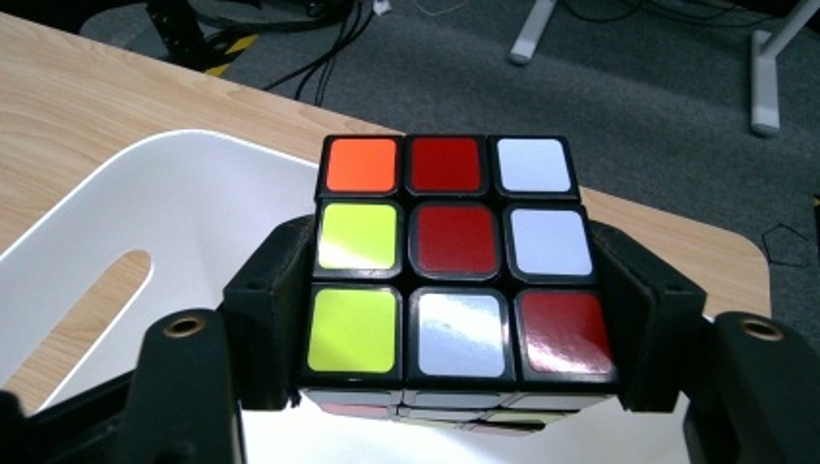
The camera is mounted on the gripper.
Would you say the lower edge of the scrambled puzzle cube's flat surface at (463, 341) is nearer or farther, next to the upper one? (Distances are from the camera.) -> Nearer.
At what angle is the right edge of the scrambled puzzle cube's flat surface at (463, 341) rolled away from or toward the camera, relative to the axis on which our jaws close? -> 1° toward.
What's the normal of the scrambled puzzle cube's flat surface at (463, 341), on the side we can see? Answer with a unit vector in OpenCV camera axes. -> [-0.01, -0.49, -0.87]
